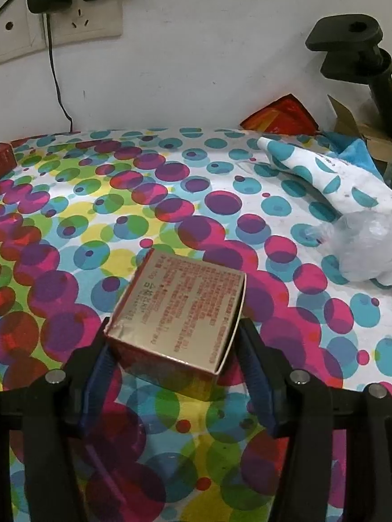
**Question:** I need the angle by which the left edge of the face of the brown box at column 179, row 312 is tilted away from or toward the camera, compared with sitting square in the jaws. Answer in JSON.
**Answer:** {"direction": "none", "degrees": 0}

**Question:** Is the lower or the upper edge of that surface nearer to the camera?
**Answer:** lower

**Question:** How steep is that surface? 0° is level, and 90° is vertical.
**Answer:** 2°

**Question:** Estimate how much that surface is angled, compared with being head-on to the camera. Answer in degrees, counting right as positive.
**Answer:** 1

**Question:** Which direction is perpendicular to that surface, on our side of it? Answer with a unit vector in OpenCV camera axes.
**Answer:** [0.05, -0.62, -0.79]

